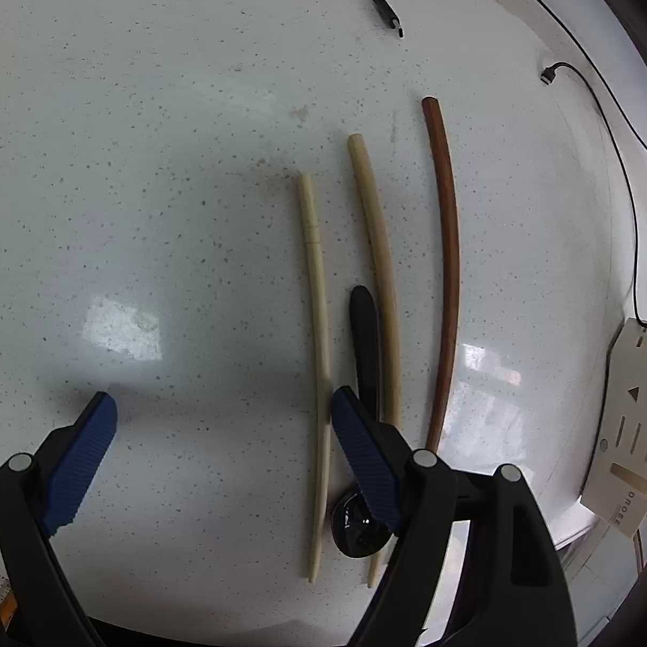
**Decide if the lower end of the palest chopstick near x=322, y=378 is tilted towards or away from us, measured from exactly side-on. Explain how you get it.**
Ends: lower x=314, y=582; upper x=303, y=172
Axis, upper to lower (right, down, forward): [0.06, 0.98, 0.16]
Result: Away

